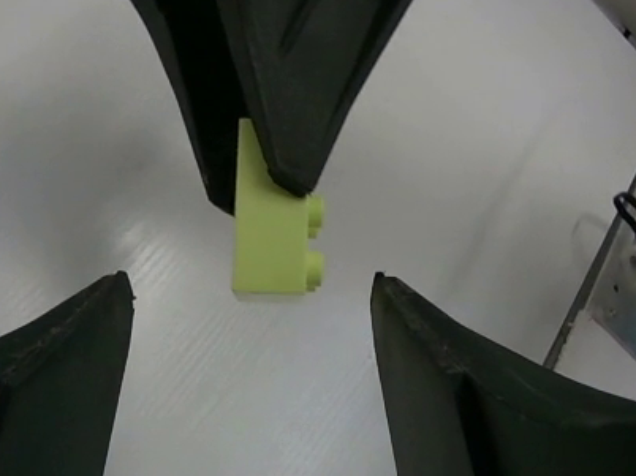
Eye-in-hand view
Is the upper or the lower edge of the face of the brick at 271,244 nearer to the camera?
the lower edge
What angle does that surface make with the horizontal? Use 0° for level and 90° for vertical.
24°
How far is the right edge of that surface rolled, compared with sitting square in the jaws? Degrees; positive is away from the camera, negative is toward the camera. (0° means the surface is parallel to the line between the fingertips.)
1
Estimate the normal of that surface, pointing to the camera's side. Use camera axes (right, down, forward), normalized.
[0.08, -0.17, -0.98]
